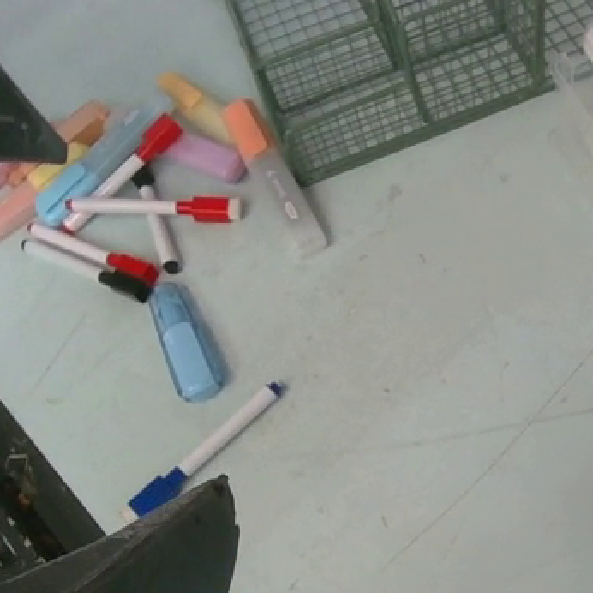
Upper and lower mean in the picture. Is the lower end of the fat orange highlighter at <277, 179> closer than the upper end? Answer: Yes.
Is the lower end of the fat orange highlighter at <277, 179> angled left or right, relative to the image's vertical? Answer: Right.
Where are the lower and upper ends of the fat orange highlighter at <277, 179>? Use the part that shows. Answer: <320, 250> and <231, 103>
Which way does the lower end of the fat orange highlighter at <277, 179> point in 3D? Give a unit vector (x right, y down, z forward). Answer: [0.46, 0.80, -0.38]
